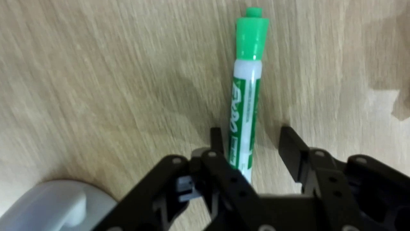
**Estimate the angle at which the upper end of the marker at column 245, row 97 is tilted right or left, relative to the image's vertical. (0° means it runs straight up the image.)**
right by 5 degrees

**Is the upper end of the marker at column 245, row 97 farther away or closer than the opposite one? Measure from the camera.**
closer

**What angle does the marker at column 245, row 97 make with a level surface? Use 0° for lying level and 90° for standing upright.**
1 degree

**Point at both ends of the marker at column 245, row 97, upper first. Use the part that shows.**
column 253, row 7 and column 238, row 181

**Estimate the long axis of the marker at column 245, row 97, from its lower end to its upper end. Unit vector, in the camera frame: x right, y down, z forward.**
(0.02, -0.94, -0.35)

